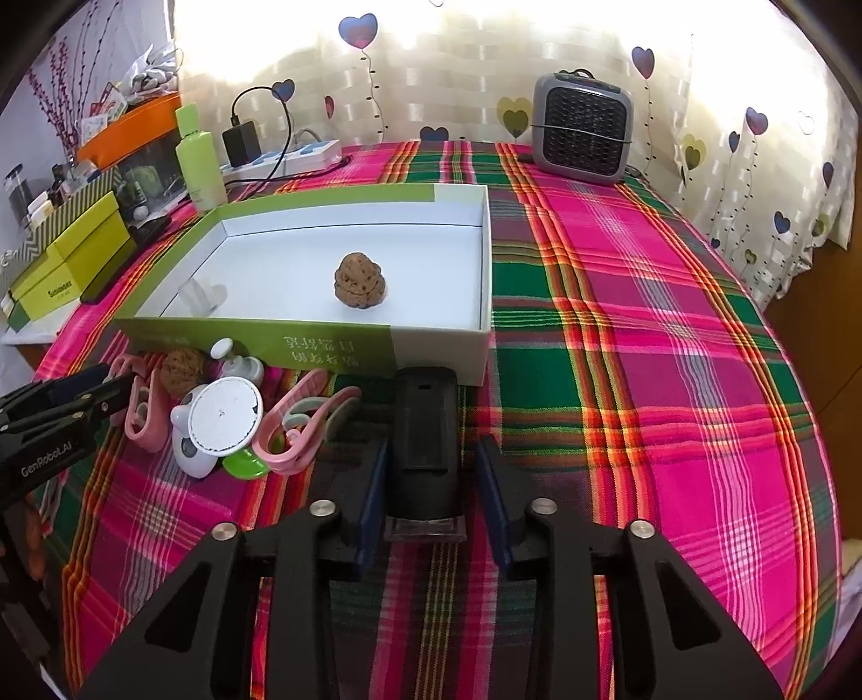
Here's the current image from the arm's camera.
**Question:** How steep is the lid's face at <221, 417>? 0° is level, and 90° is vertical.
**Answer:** 5 degrees.

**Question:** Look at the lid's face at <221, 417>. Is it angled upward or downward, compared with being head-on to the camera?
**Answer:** Up.

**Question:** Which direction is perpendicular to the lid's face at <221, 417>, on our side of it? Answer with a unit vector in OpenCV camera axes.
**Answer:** x=0.04, y=-0.62, z=-0.78

